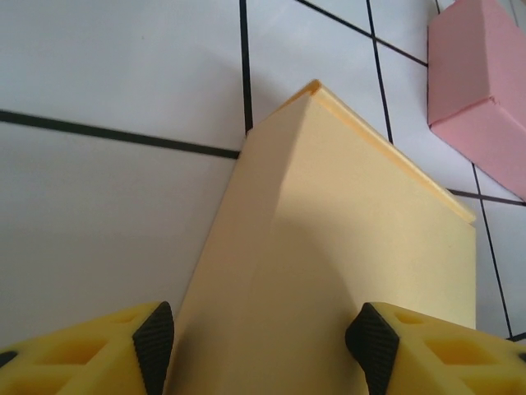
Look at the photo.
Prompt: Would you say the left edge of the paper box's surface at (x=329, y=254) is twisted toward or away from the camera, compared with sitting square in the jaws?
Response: Toward the camera

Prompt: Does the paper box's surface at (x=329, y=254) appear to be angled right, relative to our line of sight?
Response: Yes

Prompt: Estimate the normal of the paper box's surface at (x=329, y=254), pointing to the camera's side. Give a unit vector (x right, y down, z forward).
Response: (0.54, -0.20, -0.82)

